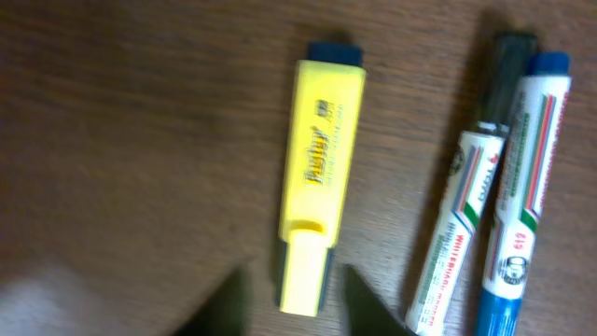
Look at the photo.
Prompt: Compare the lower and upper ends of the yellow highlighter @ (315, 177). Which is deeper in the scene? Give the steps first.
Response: Ends: lower (299, 314); upper (332, 43)
Axis, upper to lower (right, down, forward): [-0.11, 0.97, 0.21]
Result: lower

